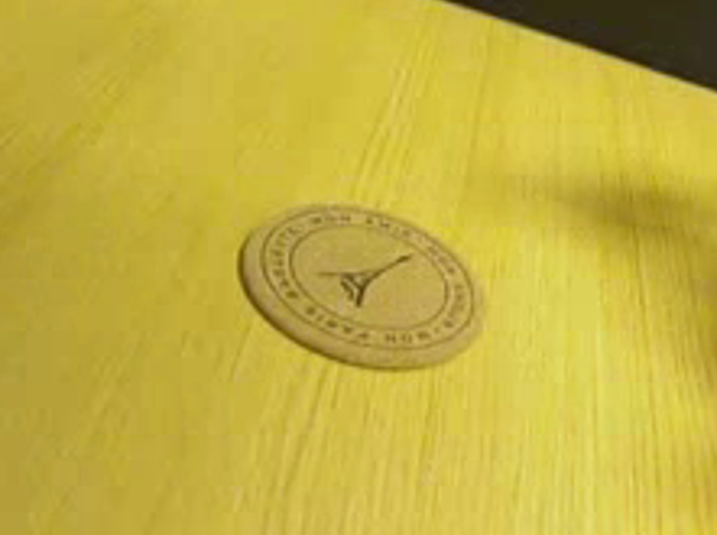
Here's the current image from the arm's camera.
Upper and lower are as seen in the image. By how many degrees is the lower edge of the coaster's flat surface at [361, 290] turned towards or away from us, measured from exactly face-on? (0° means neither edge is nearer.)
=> 50° towards us
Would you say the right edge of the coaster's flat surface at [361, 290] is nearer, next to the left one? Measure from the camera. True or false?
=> false
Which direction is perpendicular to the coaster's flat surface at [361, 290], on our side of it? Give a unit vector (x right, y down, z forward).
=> [0.31, -0.74, -0.60]
